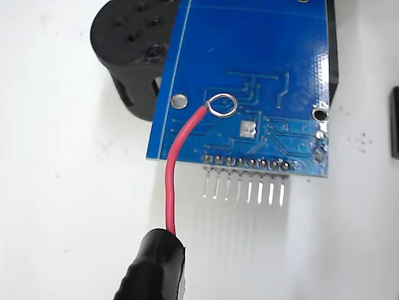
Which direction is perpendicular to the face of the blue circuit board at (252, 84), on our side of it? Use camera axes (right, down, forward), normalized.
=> [-0.08, -0.37, -0.93]
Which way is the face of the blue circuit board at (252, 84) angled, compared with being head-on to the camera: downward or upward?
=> Up.
